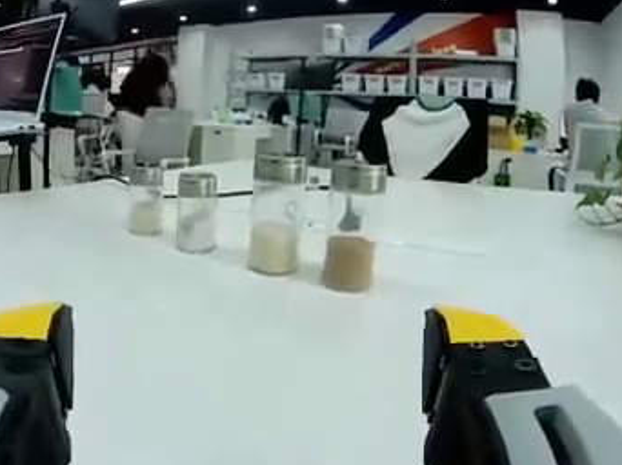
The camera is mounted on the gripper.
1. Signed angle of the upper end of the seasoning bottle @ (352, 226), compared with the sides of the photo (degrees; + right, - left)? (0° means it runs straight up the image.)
7
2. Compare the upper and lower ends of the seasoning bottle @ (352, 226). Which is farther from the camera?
The lower end.
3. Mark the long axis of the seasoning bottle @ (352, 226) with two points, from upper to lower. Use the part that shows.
(359, 161) and (342, 290)
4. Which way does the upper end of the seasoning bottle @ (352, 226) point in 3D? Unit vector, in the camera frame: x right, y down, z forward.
(0.09, -0.95, -0.30)
